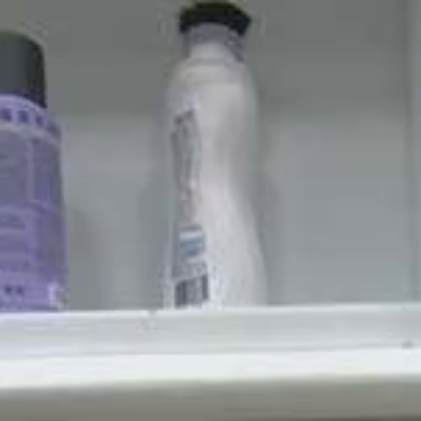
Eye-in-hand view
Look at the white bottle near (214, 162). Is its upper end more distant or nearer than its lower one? more distant
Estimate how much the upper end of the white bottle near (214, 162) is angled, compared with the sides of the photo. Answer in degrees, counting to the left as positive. 1
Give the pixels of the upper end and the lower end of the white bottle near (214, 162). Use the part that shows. (212, 4) and (216, 305)
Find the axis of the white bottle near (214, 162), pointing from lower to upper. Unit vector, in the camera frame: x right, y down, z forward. x=-0.01, y=-0.91, z=0.41
